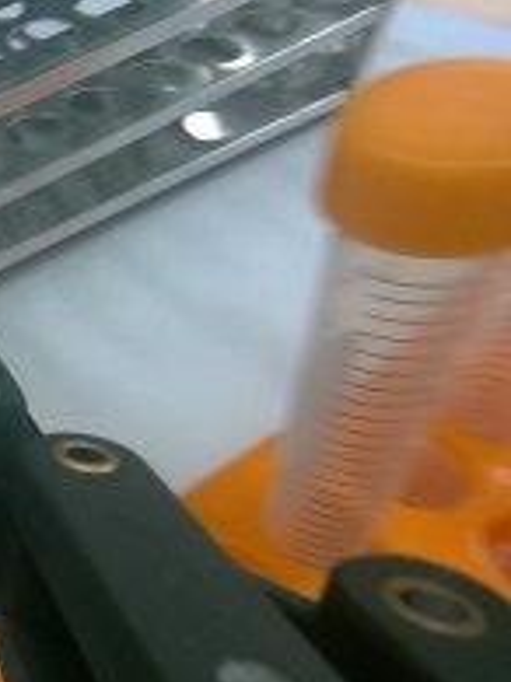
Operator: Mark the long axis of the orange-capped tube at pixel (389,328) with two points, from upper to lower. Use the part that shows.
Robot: (474,60) and (316,566)
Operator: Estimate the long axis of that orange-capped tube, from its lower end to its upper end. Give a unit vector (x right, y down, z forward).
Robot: (0.07, -0.65, -0.75)
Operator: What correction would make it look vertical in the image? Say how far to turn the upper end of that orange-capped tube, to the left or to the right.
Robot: Turn it to the left by 17 degrees
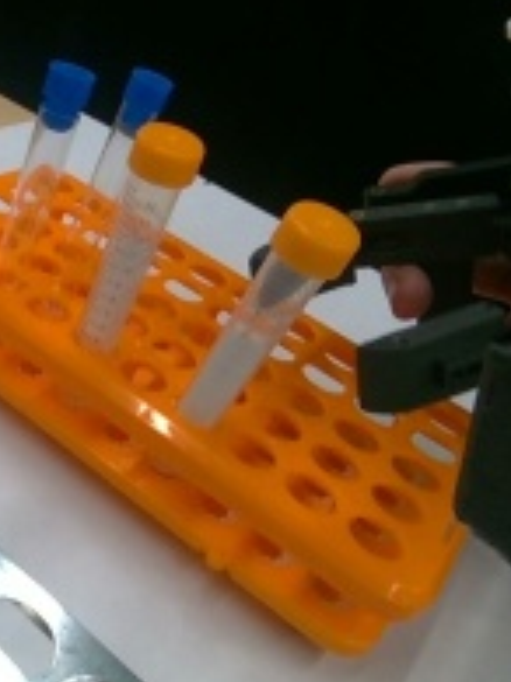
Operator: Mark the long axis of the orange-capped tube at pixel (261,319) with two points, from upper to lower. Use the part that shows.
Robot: (337,210) and (190,421)
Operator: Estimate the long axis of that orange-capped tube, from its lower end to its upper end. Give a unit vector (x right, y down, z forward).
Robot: (0.45, -0.66, -0.60)
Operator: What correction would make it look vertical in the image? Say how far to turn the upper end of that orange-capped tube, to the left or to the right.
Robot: Turn it to the left by 35 degrees
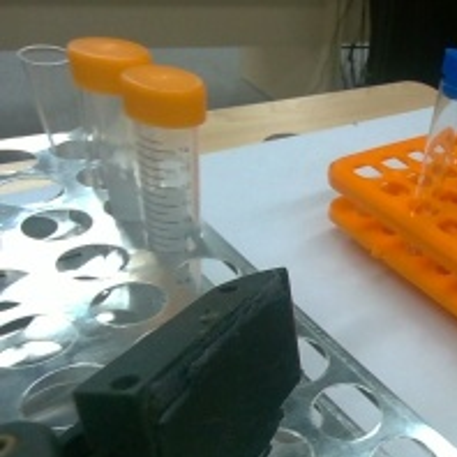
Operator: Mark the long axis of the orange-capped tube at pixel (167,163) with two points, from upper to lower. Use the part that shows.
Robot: (161,65) and (174,255)
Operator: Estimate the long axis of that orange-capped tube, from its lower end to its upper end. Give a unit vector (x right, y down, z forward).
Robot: (0.03, -0.77, -0.64)
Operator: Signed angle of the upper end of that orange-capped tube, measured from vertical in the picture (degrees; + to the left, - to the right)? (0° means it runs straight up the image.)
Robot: 4
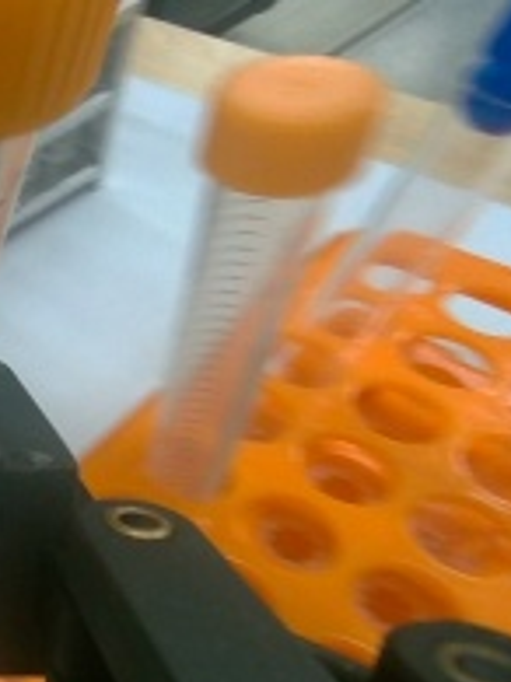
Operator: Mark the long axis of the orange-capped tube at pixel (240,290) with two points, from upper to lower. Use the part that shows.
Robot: (311,57) and (178,493)
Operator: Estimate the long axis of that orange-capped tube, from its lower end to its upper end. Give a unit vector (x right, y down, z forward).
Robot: (0.20, -0.70, -0.68)
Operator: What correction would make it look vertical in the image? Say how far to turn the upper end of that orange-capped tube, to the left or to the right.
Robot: Turn it to the left by 17 degrees
